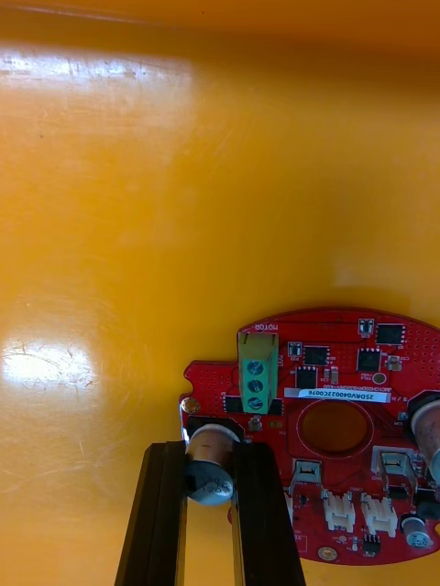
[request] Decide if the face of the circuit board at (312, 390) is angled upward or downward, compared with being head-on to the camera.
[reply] down
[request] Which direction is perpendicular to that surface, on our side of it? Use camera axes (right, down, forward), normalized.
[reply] x=-0.10, y=0.27, z=-0.96
